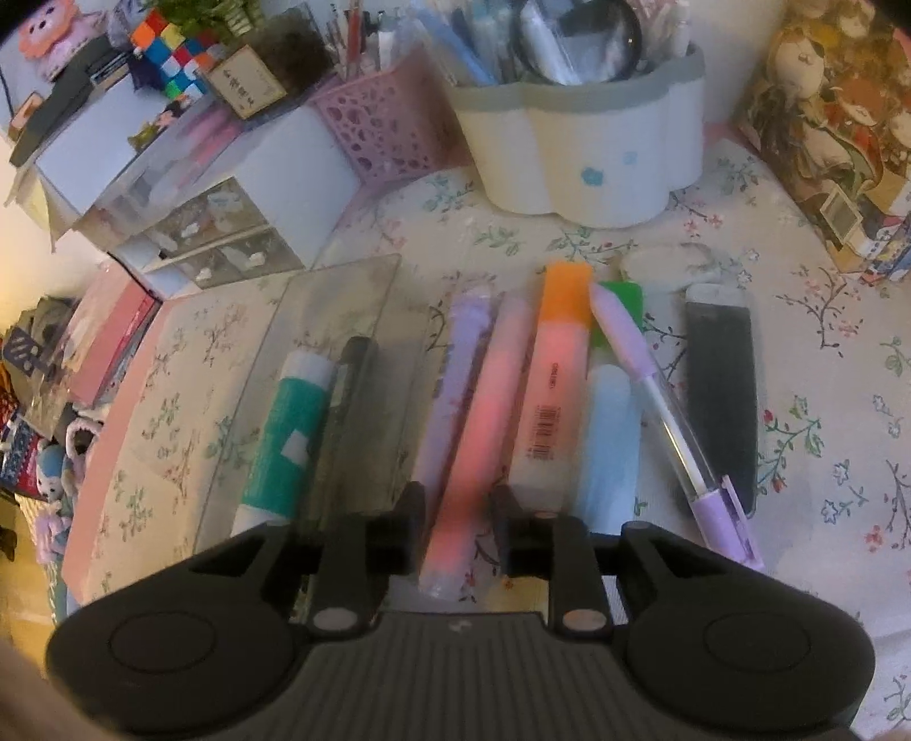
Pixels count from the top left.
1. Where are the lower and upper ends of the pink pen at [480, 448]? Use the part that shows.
[437, 597] and [519, 296]
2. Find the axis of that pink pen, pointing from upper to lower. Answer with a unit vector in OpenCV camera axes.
[-0.27, 0.86, -0.44]
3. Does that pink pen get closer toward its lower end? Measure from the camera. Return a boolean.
True
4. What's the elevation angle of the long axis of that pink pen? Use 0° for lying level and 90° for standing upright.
0°
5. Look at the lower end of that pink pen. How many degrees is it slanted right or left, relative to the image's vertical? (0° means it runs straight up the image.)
Left by 15°
